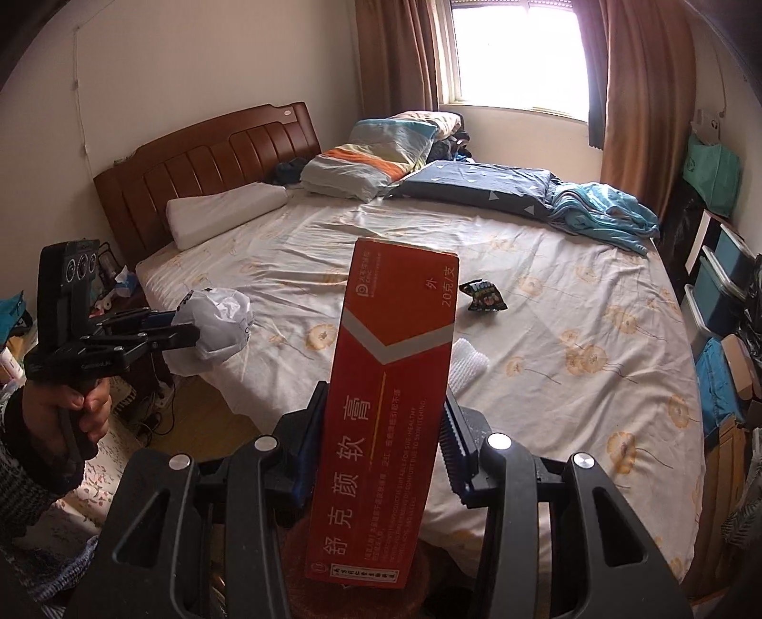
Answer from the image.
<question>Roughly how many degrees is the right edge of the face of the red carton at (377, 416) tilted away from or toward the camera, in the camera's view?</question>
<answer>Away from the camera by 2°.</answer>
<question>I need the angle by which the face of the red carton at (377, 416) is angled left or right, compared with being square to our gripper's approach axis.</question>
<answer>Right by 1°.</answer>
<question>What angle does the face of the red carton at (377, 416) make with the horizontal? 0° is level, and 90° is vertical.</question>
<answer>40°.</answer>
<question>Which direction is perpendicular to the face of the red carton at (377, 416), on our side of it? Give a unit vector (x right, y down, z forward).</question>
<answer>(0.04, -0.22, -0.97)</answer>
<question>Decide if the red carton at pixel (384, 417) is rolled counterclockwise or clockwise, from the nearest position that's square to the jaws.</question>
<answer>Clockwise.</answer>
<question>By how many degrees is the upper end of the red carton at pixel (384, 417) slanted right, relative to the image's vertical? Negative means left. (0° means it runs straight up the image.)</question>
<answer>9</answer>
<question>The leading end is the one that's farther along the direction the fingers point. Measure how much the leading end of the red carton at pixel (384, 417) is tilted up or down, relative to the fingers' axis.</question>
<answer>Up by 64°.</answer>
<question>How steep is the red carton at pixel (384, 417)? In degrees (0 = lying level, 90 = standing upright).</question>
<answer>36°.</answer>
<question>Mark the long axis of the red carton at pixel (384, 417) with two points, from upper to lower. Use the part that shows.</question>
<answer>(408, 243) and (355, 587)</answer>
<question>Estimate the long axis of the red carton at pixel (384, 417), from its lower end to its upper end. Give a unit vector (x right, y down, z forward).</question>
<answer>(0.14, -0.96, 0.22)</answer>
